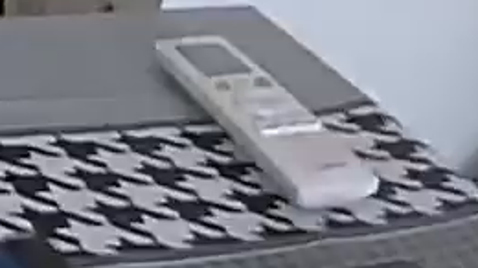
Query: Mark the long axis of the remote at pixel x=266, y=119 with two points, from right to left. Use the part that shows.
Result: x=361, y=211 and x=166, y=30
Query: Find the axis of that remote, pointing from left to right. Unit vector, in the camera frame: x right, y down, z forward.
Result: (0.47, 0.43, -0.77)
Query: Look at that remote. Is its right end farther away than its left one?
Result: No.
